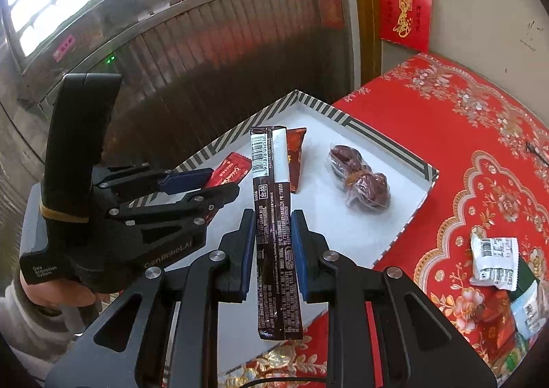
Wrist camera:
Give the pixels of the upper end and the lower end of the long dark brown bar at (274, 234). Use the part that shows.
(267, 126) and (281, 341)
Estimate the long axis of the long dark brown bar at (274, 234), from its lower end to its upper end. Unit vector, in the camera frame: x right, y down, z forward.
[-0.07, -0.93, 0.37]
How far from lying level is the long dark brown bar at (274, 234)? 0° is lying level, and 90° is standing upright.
11°.
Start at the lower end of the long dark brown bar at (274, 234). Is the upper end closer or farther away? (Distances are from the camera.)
Farther away.
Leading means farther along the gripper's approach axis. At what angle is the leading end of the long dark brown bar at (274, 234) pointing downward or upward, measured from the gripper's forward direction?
Up by 46°.
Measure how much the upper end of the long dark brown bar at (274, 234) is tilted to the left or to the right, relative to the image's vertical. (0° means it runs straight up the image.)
Left by 4°.
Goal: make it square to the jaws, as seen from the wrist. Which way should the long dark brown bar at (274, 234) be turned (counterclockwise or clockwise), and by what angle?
Turn it CW by 5°.
